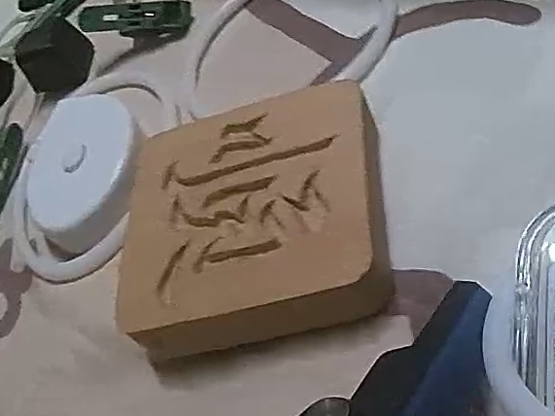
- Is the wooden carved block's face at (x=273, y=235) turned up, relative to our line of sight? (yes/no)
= Yes
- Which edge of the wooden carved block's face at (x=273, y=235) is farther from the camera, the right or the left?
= Left
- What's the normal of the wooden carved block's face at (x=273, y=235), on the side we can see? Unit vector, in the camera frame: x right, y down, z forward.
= [-0.44, -0.54, -0.72]
